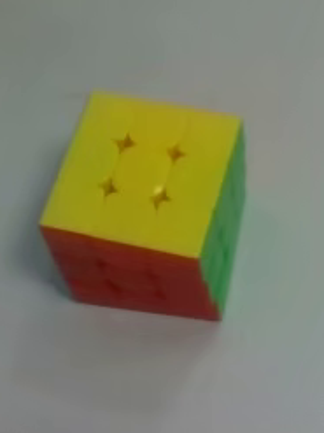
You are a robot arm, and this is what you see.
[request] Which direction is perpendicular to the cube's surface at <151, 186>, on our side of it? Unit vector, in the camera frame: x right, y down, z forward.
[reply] x=-0.09, y=-0.48, z=-0.88
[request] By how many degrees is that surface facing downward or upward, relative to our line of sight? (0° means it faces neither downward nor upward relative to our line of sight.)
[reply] upward by 30°
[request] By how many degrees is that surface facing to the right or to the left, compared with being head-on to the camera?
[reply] to the left by 7°
